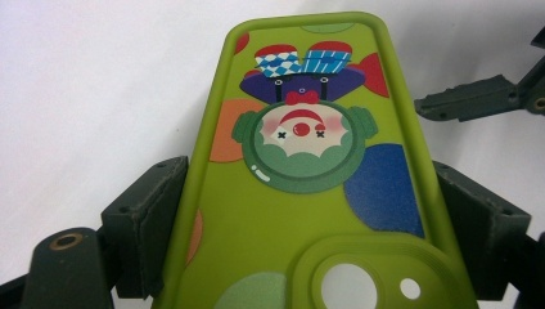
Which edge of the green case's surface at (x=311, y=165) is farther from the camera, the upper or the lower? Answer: Upper.
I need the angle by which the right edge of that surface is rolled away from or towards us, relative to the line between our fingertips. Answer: 8 degrees towards.
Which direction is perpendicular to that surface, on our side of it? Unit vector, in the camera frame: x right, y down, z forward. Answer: [-0.13, -0.55, -0.82]
